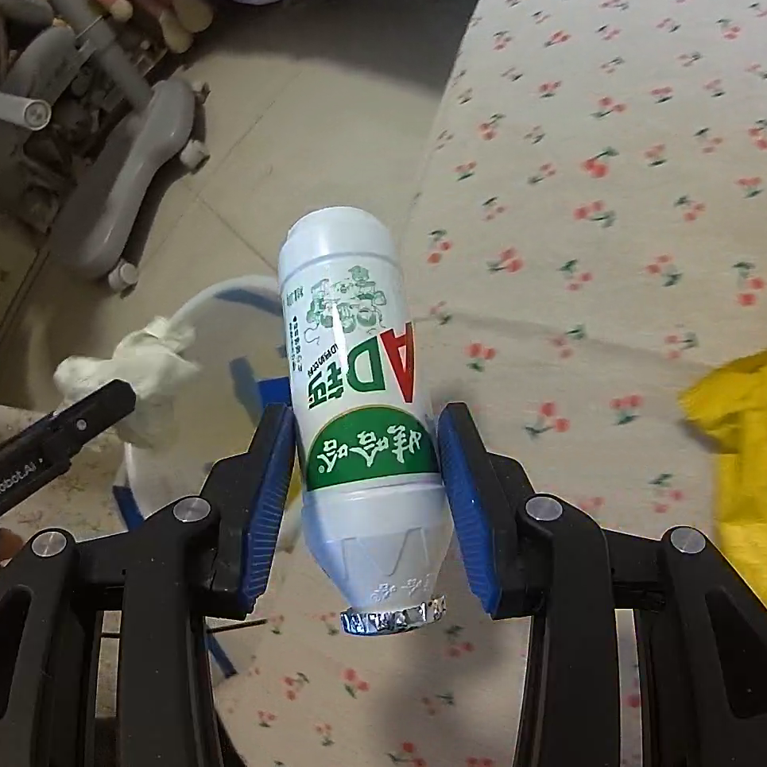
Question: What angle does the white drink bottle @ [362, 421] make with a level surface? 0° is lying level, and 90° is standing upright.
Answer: 7°

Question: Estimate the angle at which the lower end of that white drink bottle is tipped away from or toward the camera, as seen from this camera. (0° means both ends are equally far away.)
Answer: toward the camera by 14°

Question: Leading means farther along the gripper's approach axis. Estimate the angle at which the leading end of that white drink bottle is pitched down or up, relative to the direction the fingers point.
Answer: up by 49°

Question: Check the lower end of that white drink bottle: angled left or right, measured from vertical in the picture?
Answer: right

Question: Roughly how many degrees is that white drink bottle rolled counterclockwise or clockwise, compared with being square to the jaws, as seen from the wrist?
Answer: counterclockwise by 11°

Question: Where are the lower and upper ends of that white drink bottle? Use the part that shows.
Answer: [393, 633] and [333, 207]

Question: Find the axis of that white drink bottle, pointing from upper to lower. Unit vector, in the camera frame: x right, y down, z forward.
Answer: x=0.15, y=0.95, z=-0.26

